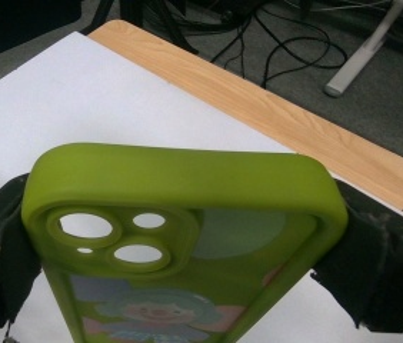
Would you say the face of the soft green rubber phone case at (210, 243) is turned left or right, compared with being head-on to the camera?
Right.
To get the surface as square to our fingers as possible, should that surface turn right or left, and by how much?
Turn it 1° right.
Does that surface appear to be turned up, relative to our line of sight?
No.
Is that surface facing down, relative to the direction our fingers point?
Yes.
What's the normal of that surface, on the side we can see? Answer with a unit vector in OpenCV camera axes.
(0.12, 0.71, -0.70)
